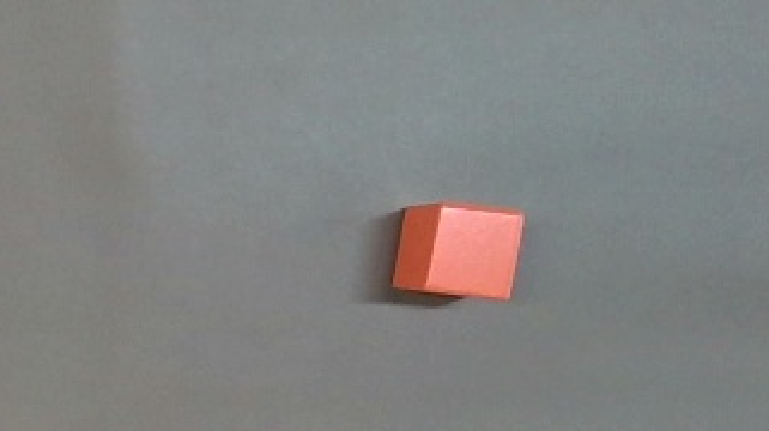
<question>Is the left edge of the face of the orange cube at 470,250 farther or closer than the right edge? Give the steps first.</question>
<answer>Normal (right, down, forward): x=0.36, y=-0.04, z=-0.93
Result: closer</answer>
